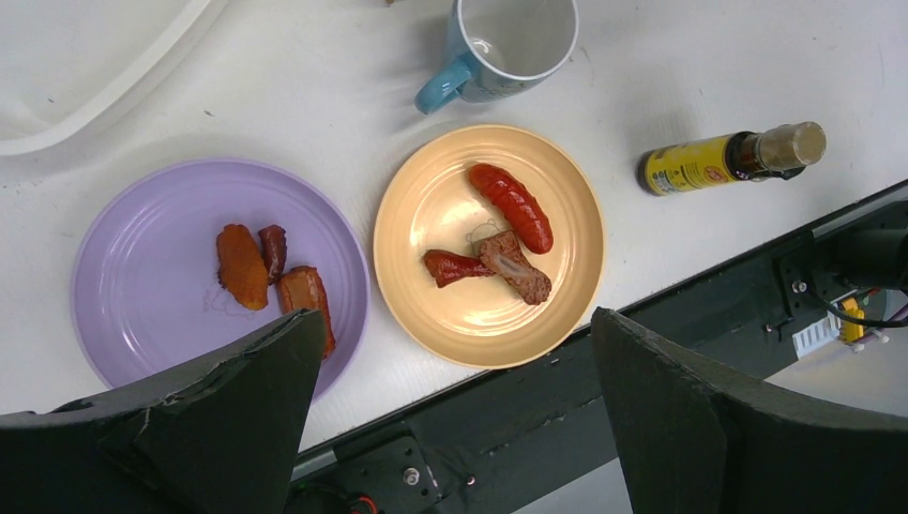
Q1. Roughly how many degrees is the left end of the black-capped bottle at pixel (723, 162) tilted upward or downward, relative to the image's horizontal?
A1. down by 9°

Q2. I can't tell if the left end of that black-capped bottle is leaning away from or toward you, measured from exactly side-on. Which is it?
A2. away

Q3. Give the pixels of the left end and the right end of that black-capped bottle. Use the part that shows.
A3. (637, 176) and (826, 145)

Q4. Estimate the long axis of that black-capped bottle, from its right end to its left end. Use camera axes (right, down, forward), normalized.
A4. x=-0.32, y=-0.05, z=0.95

